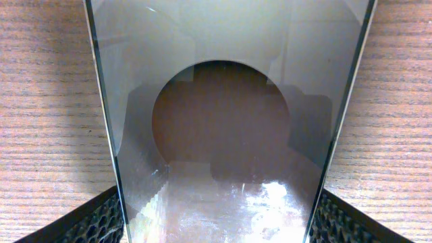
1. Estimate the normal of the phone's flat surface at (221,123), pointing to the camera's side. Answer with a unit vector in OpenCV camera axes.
x=-0.02, y=0.39, z=-0.92
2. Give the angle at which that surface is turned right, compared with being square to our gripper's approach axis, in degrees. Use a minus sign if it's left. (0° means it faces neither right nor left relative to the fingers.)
-1
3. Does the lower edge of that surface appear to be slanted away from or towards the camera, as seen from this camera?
Away
